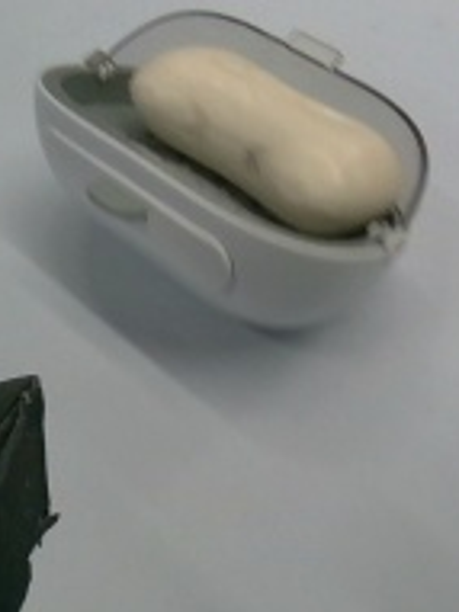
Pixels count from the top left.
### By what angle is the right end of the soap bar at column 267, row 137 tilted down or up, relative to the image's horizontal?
Down by 31°

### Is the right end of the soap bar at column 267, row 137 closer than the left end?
Yes

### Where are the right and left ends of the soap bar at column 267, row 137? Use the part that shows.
column 389, row 211 and column 140, row 61

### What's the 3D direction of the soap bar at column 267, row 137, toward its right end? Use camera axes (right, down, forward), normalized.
(0.76, 0.55, -0.35)

